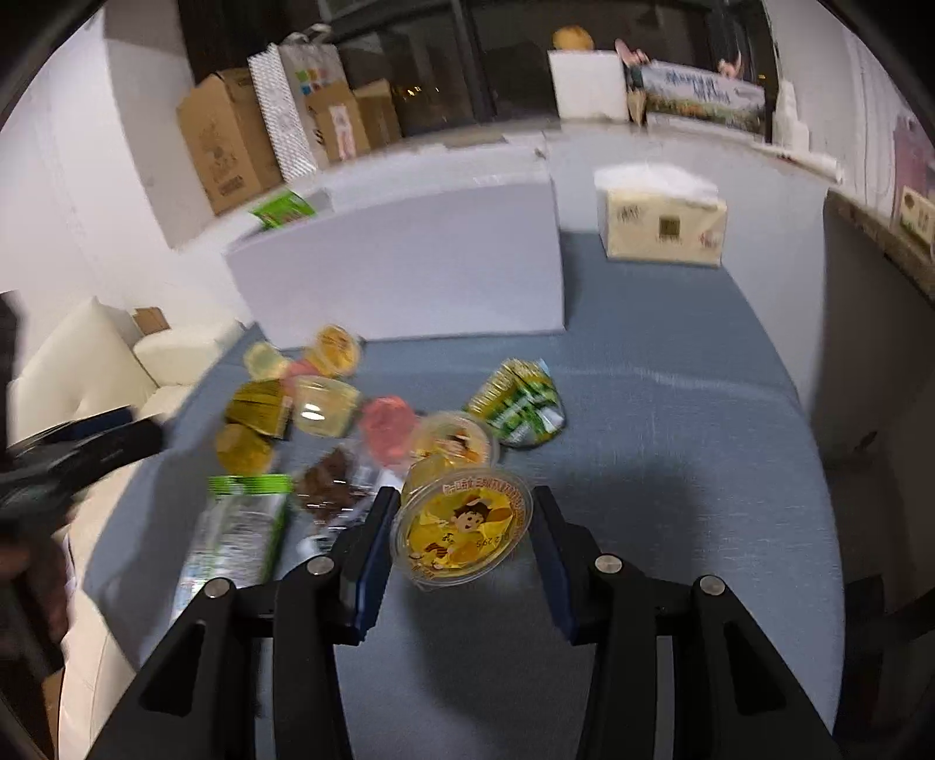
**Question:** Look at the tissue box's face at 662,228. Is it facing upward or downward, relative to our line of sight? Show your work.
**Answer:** Normal (right, down, forward): [-0.20, 0.71, -0.68]
Result: down

